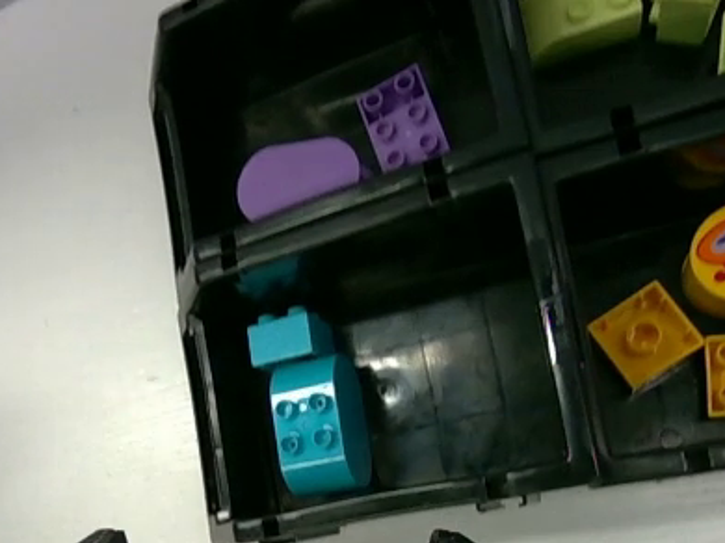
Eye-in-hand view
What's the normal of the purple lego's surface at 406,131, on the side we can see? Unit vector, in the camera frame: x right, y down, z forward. [-0.35, -0.32, -0.88]
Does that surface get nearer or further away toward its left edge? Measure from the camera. further away
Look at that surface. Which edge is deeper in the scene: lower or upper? upper
